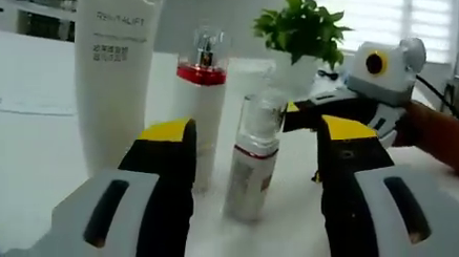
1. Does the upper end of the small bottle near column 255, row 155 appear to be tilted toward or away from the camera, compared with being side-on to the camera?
Toward the camera.
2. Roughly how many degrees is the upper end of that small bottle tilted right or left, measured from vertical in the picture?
11° right.
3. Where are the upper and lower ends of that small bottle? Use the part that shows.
column 267, row 87 and column 241, row 220
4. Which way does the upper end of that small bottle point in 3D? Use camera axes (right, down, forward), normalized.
x=0.15, y=-0.92, z=-0.36
